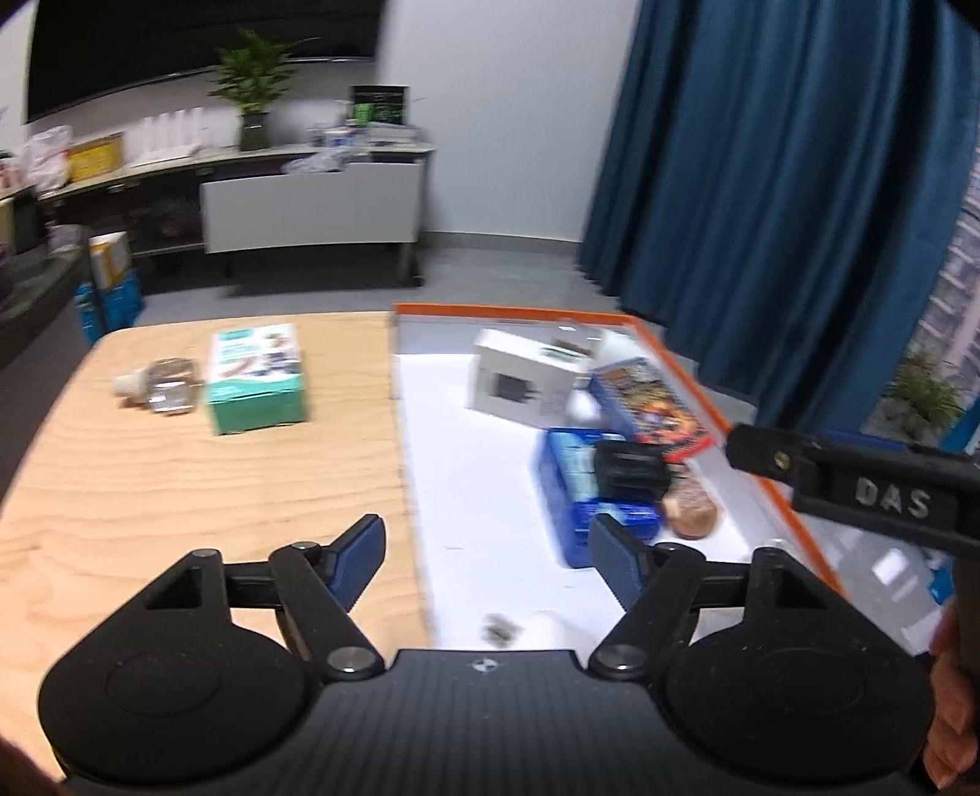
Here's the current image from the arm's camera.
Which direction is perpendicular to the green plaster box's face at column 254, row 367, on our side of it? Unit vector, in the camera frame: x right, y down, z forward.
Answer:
[0.16, -0.79, -0.59]
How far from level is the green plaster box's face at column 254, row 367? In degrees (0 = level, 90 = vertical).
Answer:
1°
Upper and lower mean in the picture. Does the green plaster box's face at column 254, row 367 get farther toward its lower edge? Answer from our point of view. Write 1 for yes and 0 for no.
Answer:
0
